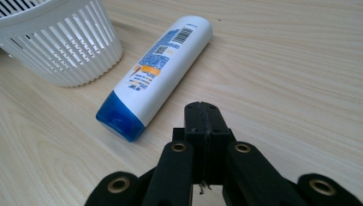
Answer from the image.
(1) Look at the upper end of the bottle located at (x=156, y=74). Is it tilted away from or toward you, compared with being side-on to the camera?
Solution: Away.
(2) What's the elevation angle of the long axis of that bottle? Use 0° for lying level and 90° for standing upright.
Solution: 1°.
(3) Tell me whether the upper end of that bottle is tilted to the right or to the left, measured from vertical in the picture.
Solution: Right.
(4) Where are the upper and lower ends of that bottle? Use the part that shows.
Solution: (x=203, y=16) and (x=110, y=131)
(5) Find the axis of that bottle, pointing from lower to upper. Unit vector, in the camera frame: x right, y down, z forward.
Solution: [0.51, -0.76, 0.40]
